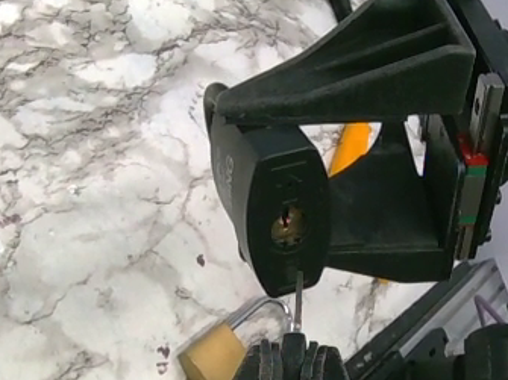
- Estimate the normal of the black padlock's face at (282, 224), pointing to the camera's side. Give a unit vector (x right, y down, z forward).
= [0.23, 0.52, -0.82]
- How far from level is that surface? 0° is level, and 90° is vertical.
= 59 deg
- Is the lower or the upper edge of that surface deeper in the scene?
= The lower edge
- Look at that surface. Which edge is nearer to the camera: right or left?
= The left edge
